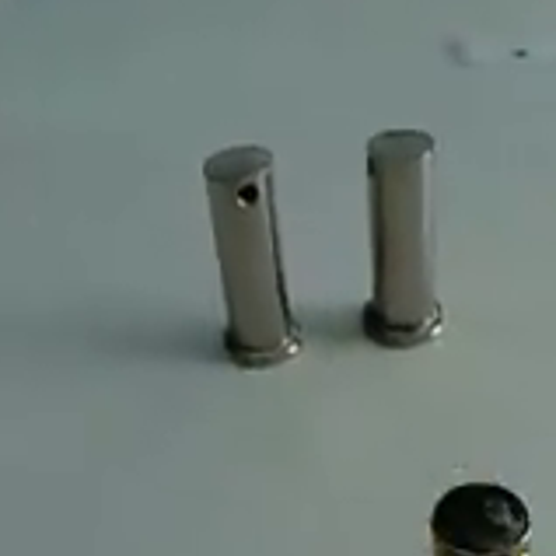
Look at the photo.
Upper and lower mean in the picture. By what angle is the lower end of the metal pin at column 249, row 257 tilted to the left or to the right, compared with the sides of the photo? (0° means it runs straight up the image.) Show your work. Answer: Ends: lower column 265, row 366; upper column 236, row 147
Result: 7 degrees right
